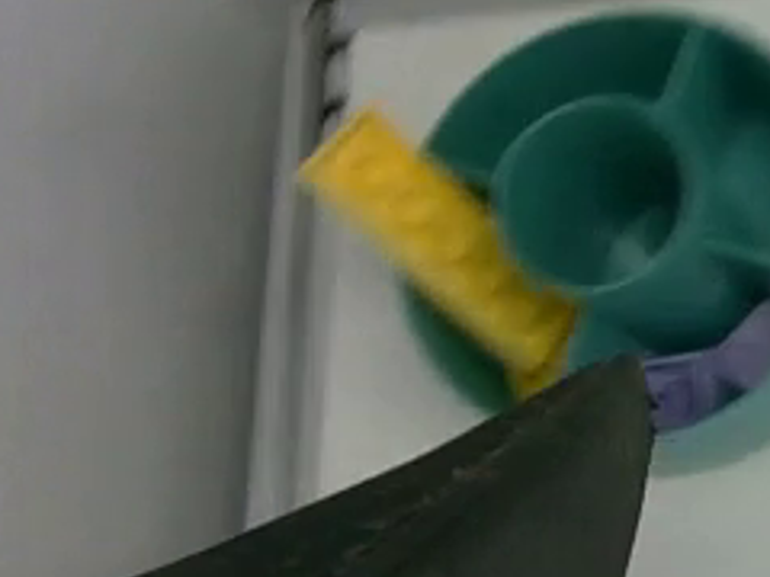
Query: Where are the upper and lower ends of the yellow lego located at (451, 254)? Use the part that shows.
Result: (331, 133) and (563, 367)
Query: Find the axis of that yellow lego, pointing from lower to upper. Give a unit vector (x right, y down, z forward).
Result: x=-0.68, y=-0.73, z=-0.01
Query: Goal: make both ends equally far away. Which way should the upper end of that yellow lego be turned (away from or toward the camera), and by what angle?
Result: turn it 1 degree away from the camera
